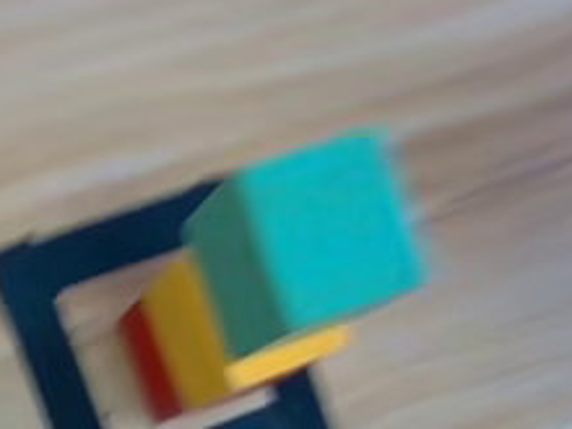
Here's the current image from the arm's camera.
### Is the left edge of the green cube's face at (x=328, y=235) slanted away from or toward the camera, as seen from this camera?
toward

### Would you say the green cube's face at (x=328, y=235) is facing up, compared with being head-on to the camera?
yes

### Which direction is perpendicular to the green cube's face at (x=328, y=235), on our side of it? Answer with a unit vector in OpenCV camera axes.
(0.39, -0.29, -0.88)

